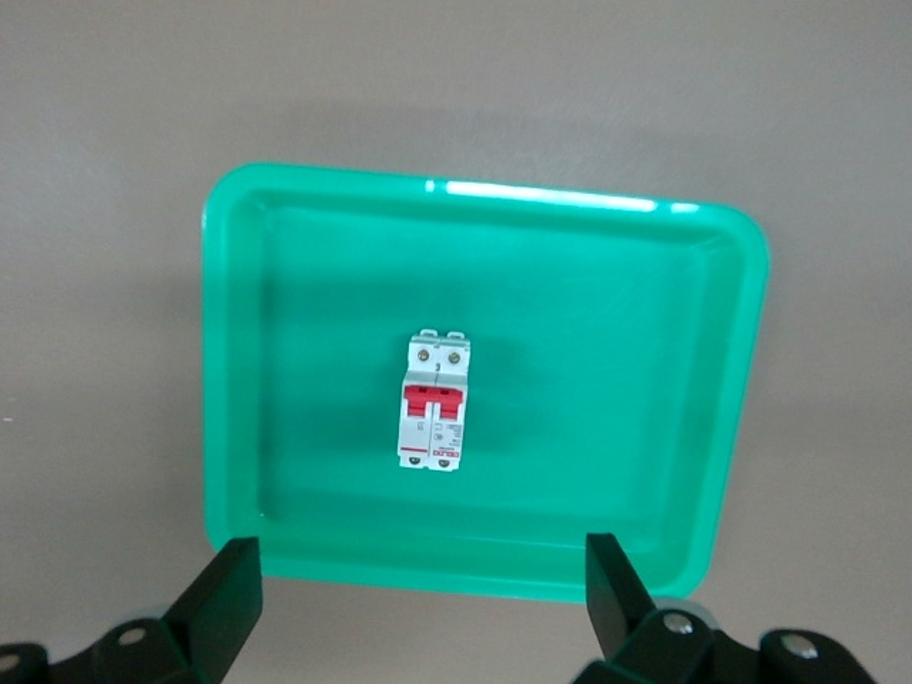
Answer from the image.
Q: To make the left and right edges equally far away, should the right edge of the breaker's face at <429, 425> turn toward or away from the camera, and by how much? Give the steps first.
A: Normal (right, down, forward): x=0.01, y=0.31, z=-0.95
Result: turn it 2 degrees away from the camera
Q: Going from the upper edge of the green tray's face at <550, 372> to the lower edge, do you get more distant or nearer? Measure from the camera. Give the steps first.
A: Normal (right, down, forward): x=-0.03, y=0.21, z=-0.98
Result: more distant
